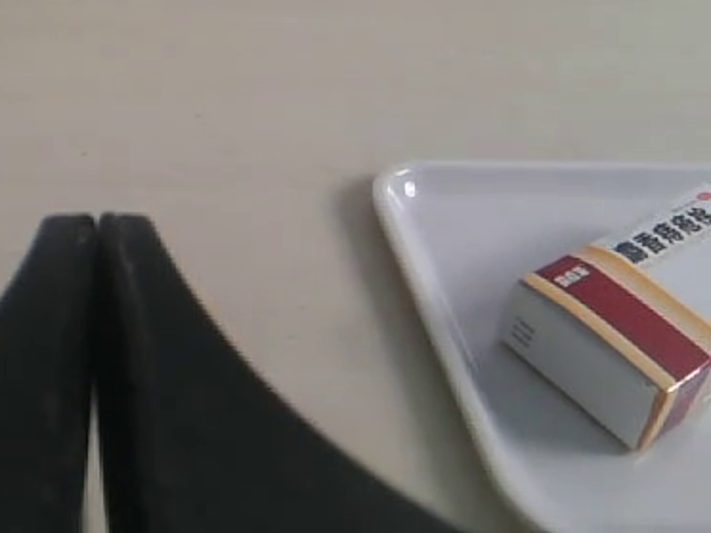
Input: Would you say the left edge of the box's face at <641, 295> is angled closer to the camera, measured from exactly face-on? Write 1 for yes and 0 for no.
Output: 1
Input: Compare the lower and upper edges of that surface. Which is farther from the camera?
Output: the upper edge
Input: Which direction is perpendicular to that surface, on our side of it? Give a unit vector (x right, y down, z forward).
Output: [0.21, -0.74, -0.64]
